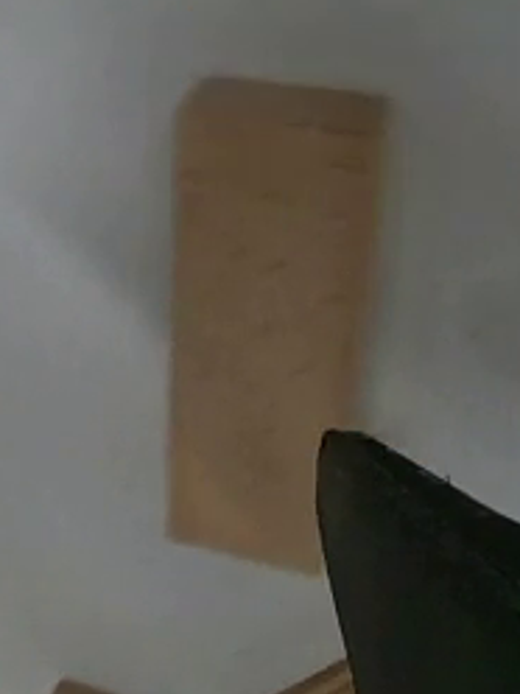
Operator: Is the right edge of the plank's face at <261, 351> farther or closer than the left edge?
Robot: Closer
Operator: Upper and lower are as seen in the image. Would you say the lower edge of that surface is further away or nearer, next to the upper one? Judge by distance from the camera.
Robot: Further away
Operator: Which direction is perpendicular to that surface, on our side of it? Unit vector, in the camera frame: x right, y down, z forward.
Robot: x=-0.23, y=0.52, z=-0.82
